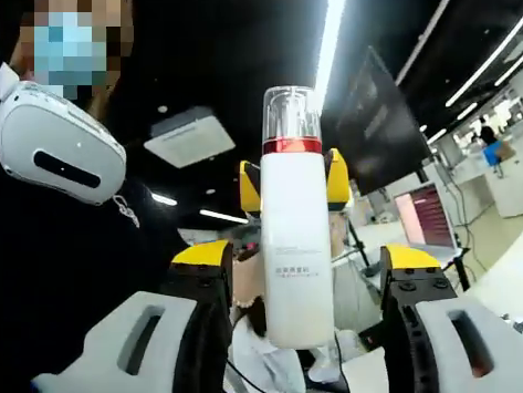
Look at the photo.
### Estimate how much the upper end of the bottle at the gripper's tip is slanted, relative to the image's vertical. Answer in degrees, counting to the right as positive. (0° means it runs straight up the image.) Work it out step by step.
Ends: upper (291,86); lower (296,348)
Result: -1

